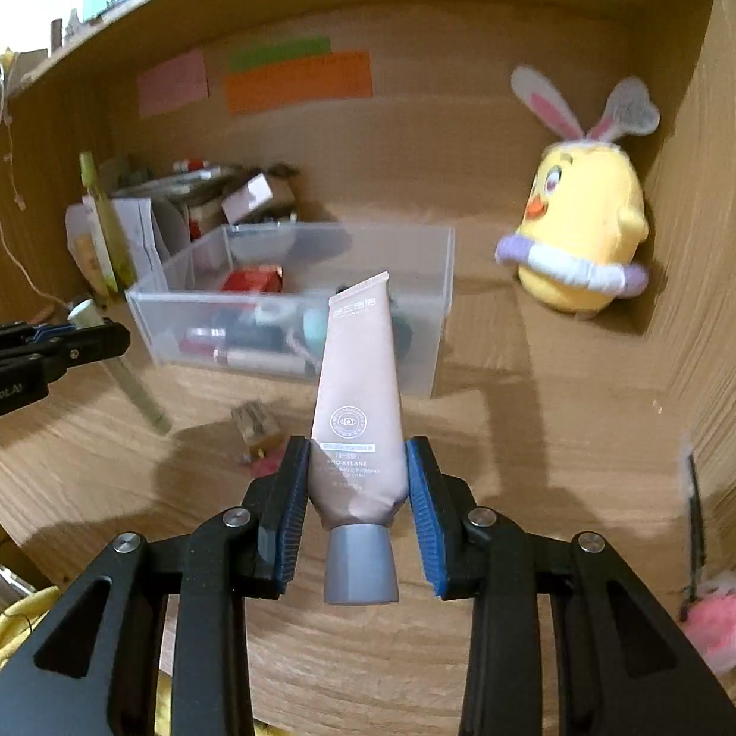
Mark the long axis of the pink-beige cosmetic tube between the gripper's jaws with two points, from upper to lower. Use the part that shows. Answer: x=362, y=271 and x=355, y=605
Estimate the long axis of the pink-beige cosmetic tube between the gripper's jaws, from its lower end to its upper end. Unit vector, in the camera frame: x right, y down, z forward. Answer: (0.00, -0.73, 0.68)
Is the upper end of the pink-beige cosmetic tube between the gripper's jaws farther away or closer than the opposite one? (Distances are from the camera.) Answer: Farther away
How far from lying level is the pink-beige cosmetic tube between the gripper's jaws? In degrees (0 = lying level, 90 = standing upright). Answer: 8°
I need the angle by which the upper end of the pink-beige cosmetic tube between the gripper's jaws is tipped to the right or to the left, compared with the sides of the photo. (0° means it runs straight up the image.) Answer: 1° right
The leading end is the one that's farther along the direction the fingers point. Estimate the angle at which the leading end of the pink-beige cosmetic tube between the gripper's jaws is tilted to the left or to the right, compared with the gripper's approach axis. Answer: 2° right
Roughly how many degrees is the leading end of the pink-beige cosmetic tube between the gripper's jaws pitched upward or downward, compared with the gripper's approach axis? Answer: 31° up
